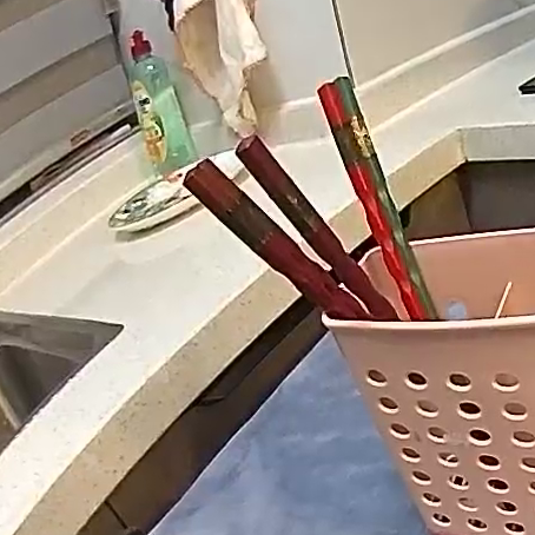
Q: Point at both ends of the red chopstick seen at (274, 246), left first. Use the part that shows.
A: (190, 167) and (361, 323)
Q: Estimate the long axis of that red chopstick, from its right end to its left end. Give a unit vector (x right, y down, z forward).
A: x=-0.74, y=-0.61, z=-0.28
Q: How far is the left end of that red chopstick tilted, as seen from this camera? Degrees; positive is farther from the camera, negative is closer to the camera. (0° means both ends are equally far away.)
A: -16
